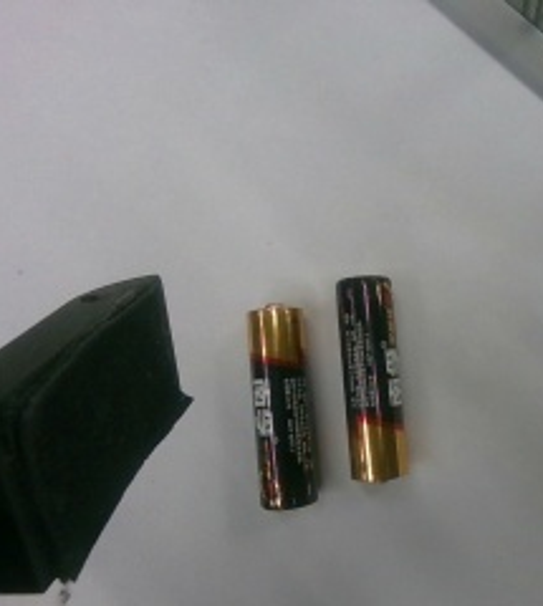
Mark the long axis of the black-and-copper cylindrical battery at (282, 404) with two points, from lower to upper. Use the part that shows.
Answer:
(292, 508) and (272, 306)
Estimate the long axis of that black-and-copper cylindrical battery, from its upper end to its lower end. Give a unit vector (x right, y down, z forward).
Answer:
(0.09, 0.99, -0.12)
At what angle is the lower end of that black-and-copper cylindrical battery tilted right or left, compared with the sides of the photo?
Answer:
5 degrees right
